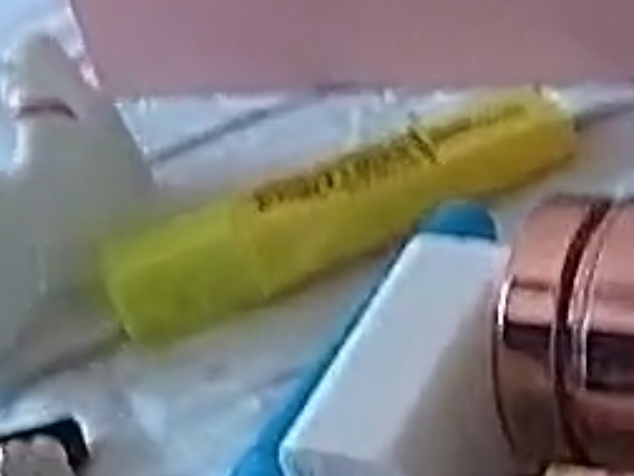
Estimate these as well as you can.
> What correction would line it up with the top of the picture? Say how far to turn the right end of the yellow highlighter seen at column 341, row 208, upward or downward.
turn it 23° downward
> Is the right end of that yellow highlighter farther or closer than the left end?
farther
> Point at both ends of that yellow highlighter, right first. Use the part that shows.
column 577, row 109 and column 108, row 309
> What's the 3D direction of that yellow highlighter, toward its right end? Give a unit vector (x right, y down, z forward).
[0.91, -0.38, 0.18]
